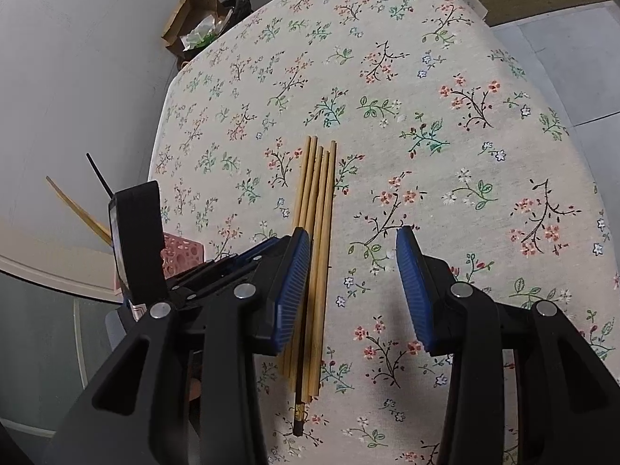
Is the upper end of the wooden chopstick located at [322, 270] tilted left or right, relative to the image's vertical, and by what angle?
right by 5°

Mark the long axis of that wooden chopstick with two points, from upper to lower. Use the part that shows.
[334, 140] and [313, 396]

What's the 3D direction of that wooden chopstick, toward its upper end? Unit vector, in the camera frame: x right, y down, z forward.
[0.10, -0.98, 0.15]

